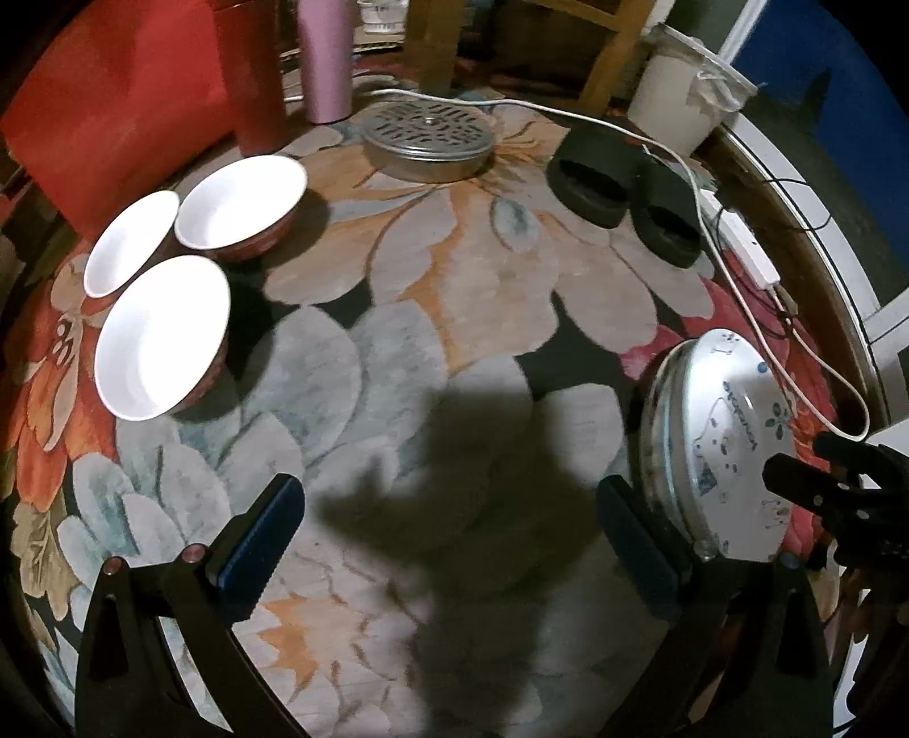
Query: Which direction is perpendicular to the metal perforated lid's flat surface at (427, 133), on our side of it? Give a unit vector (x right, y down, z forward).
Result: [0.16, -0.41, -0.90]
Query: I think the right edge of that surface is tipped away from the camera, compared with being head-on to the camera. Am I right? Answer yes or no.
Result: yes
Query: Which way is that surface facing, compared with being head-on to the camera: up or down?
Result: up
